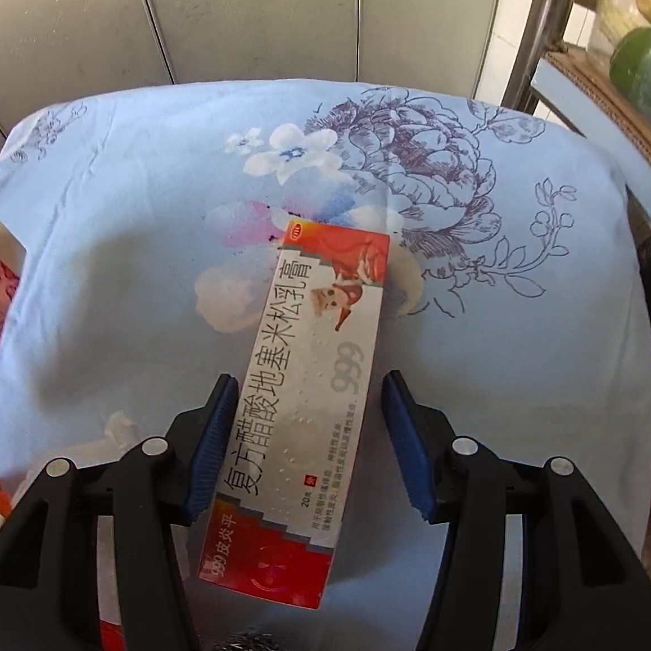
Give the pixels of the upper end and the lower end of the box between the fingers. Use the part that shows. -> <340, 225> and <256, 597>
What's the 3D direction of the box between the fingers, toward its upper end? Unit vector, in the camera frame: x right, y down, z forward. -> (0.19, -0.92, 0.33)
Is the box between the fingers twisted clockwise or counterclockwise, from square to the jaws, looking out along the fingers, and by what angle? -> 15° CW
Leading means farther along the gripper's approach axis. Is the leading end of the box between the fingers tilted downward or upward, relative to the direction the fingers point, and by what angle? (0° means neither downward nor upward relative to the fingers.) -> 50° up
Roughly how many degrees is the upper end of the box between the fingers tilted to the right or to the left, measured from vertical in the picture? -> 13° right
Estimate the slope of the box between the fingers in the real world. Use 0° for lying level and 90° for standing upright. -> 0°
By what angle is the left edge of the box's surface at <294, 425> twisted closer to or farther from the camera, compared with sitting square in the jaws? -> 4° farther
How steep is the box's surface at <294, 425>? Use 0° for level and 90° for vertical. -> 0°
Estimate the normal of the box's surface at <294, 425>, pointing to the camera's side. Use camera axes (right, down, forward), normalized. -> (-0.02, -0.34, -0.94)
